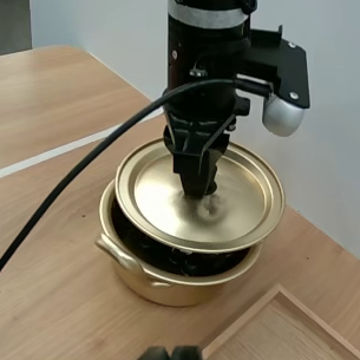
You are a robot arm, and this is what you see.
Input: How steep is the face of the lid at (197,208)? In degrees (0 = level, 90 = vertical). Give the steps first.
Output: Normal (right, down, forward): x=0.19, y=-0.72, z=-0.66
Up: x=0.21, y=-0.74, z=-0.64
Result: 2°
